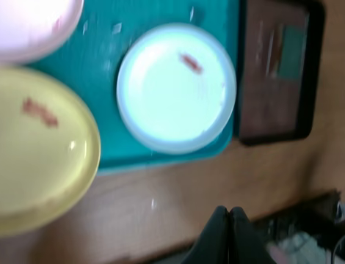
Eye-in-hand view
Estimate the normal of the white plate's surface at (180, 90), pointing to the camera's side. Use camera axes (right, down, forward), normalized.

(0.32, 0.22, -0.92)

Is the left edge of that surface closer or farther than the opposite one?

closer

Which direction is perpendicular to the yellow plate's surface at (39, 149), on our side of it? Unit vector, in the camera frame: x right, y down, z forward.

(0.31, 0.16, -0.94)

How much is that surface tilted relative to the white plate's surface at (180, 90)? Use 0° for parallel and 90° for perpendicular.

3 deg

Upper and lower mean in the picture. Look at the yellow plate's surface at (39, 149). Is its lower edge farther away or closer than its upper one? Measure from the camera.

farther away

